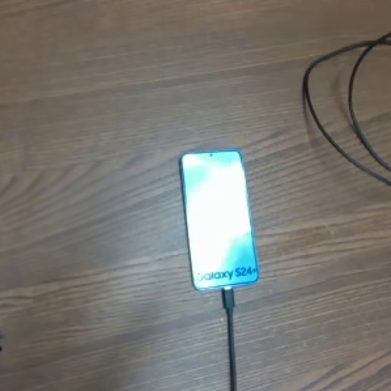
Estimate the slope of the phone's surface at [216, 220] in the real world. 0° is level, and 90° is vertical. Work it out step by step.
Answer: Normal (right, down, forward): x=0.15, y=-0.20, z=-0.97
Up: x=0.15, y=-0.20, z=-0.97
Result: 1°
